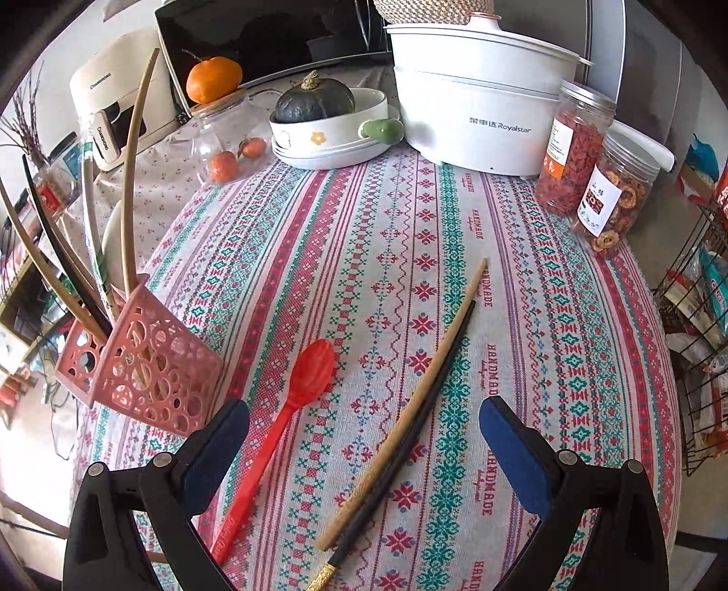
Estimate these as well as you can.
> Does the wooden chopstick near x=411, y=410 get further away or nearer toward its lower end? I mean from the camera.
Nearer.
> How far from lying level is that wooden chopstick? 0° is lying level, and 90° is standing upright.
2 degrees.
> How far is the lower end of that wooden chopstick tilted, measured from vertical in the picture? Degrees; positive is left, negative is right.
30
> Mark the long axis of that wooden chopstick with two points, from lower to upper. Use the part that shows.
x=319, y=549 and x=485, y=258
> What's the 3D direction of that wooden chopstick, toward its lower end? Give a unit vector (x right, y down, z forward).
(-0.53, 0.71, -0.46)
